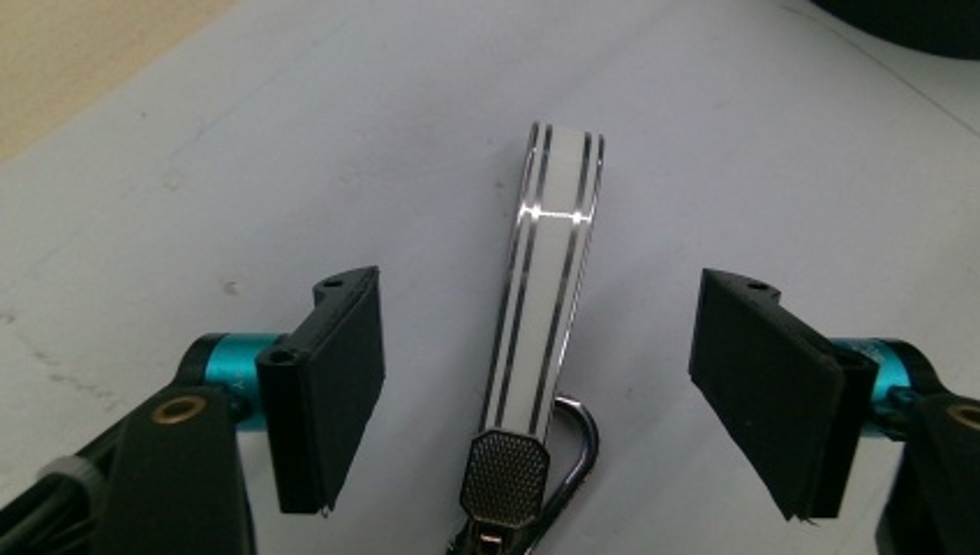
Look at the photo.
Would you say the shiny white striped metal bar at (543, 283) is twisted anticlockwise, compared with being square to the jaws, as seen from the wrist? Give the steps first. Ends: upper (577, 130); lower (510, 435)
Axis, lower to upper (right, down, forward): (0.23, -0.94, 0.23)
Fingers: (0.00, -0.30, 0.95)
Result: No
